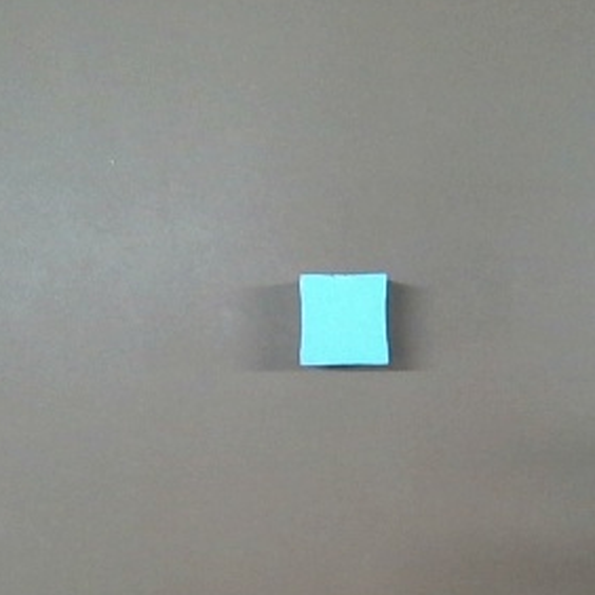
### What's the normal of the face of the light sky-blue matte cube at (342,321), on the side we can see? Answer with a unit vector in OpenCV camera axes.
x=-0.07, y=-0.06, z=-1.00

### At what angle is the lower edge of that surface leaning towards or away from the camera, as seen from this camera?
Towards by 2°

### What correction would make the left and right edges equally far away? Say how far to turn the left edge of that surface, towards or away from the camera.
Turn it towards the camera by 1°

